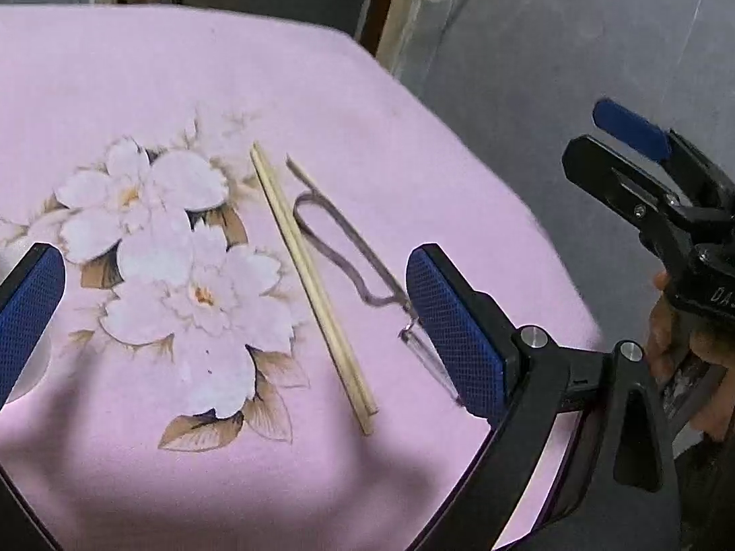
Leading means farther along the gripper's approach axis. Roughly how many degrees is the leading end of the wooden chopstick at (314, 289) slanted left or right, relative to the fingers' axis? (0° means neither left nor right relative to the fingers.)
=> 14 degrees left
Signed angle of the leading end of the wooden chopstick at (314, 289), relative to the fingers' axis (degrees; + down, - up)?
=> -22
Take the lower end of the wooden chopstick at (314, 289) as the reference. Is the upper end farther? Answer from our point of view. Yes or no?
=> yes
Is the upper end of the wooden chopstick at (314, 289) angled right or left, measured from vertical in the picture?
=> left
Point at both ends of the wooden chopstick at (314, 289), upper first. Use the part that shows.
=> (252, 144) and (374, 432)
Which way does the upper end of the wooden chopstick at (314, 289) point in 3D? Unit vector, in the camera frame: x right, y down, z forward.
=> x=-0.43, y=-0.80, z=0.41
